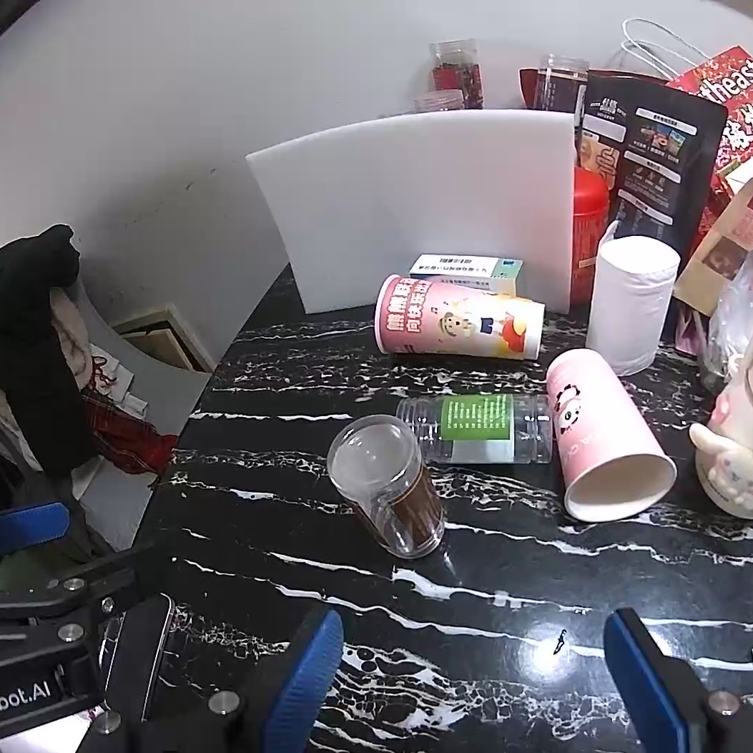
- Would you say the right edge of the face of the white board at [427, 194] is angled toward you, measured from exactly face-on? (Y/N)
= Y
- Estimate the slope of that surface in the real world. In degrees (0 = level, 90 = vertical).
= 86°
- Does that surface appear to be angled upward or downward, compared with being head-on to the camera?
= down
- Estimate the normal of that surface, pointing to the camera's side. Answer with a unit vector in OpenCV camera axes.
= [-0.32, 0.77, -0.55]
